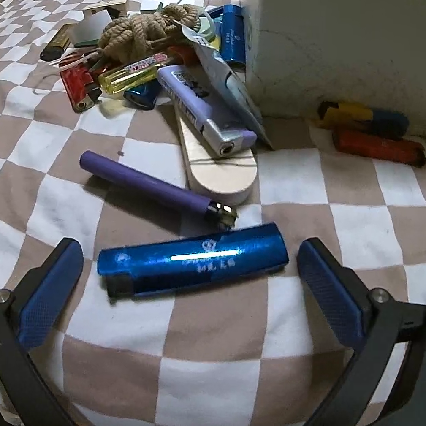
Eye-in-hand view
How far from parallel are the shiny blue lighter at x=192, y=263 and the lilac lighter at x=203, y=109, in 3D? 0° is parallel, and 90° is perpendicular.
75°
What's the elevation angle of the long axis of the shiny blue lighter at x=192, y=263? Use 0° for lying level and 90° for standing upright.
2°
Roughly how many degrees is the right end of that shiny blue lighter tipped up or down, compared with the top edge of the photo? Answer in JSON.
{"direction": "up", "degrees": 11}
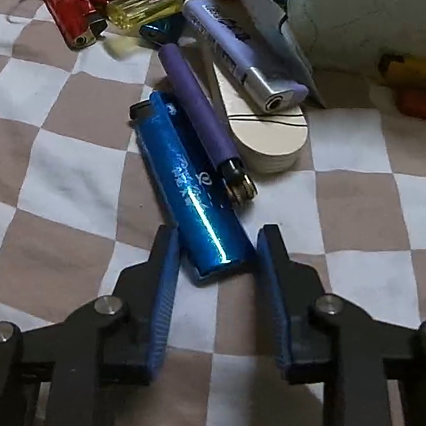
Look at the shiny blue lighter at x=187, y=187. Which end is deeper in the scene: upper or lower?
upper
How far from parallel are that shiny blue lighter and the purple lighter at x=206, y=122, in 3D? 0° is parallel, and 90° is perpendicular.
1°
